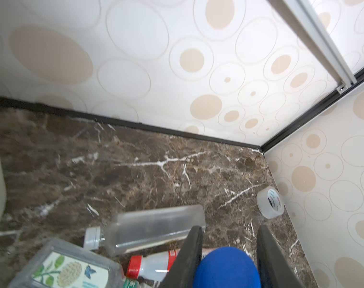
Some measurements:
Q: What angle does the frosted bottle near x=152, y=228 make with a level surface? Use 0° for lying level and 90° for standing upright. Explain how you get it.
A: Ends: left x=83, y=247; right x=204, y=214
Axis, right to left (right, down, forward): [-0.90, -0.05, -0.43]
Up: [0.42, -0.53, -0.74]
Result: 2°.
